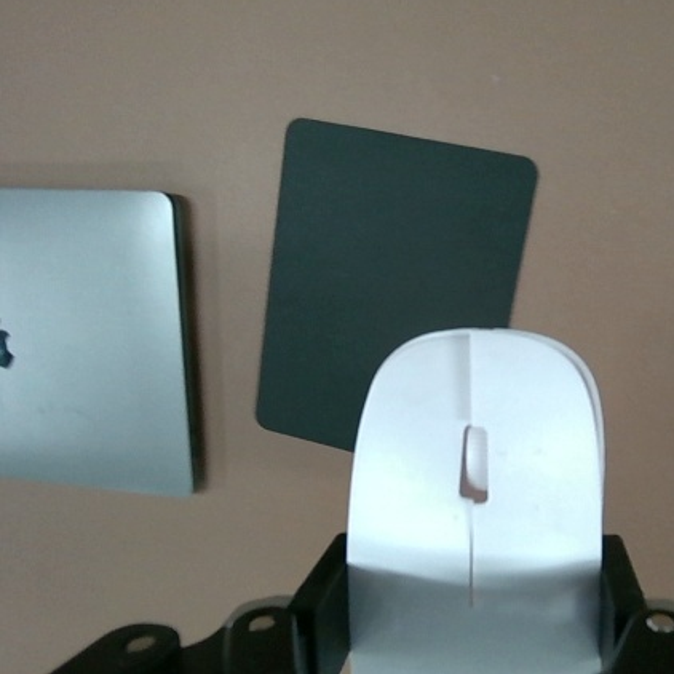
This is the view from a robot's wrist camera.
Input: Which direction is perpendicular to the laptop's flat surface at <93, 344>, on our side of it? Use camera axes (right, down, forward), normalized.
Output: (-0.44, 0.17, -0.88)
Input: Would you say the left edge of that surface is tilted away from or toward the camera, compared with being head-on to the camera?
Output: Away from the camera.
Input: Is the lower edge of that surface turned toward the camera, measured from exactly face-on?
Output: No.
